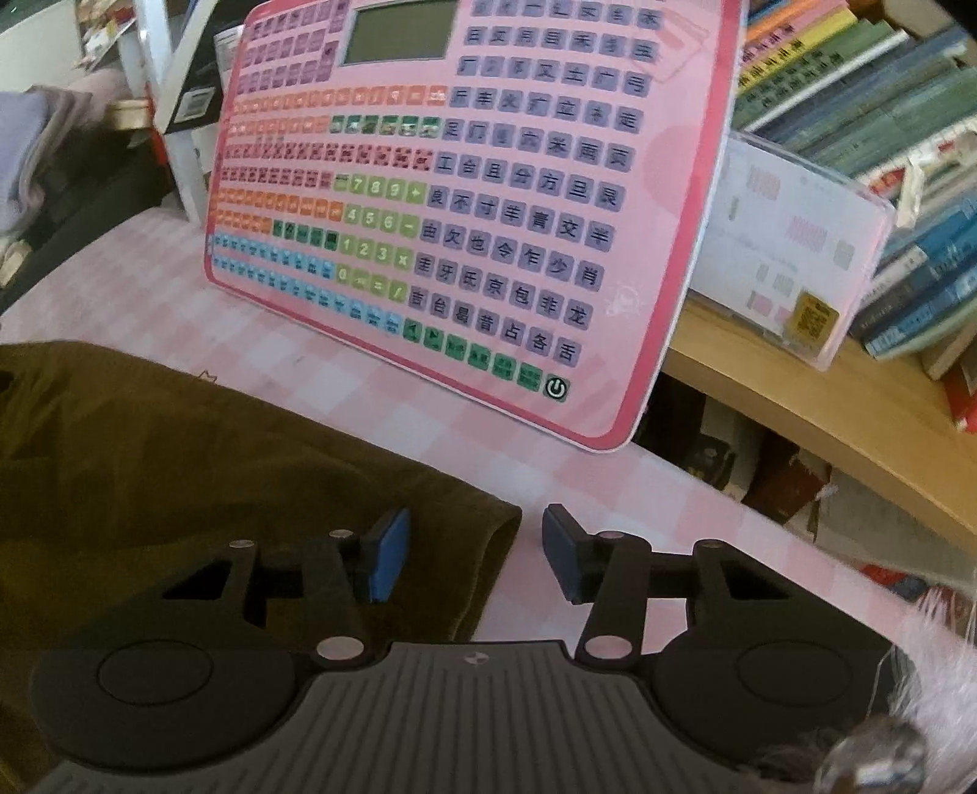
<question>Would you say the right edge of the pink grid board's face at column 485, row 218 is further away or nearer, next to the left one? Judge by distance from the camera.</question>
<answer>Nearer.</answer>
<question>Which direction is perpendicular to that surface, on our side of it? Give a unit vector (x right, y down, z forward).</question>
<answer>x=-0.46, y=0.27, z=-0.85</answer>
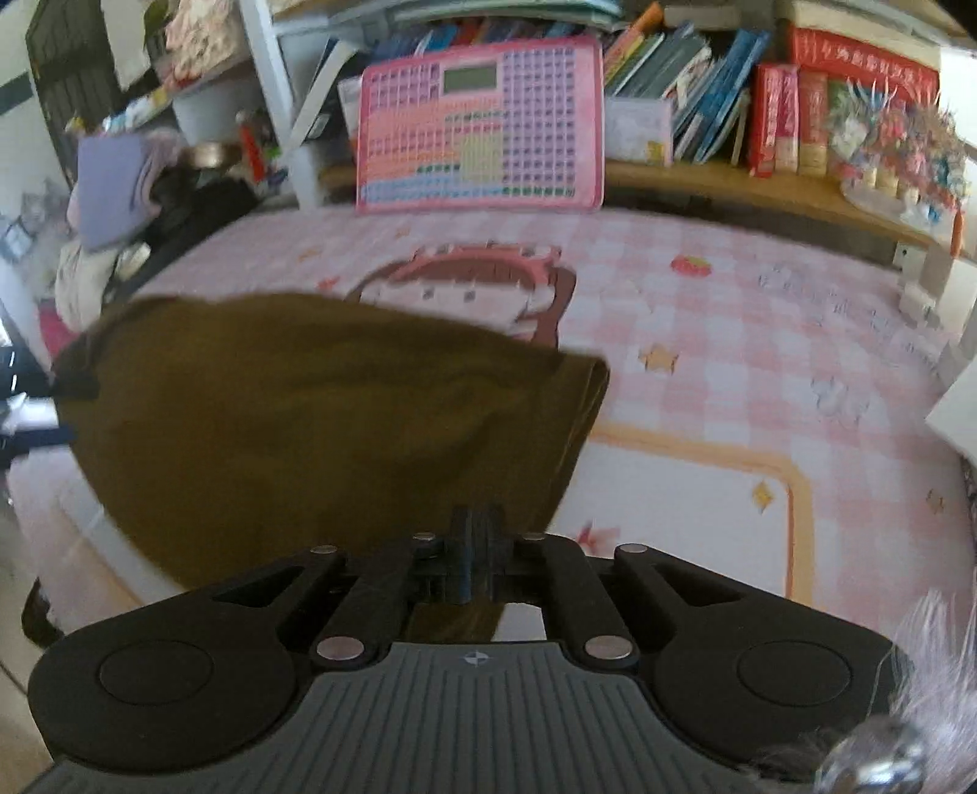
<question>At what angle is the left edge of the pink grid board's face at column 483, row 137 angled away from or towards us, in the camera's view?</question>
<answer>Away by 21°.</answer>
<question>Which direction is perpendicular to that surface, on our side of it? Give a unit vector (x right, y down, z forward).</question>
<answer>x=-0.35, y=0.28, z=-0.90</answer>
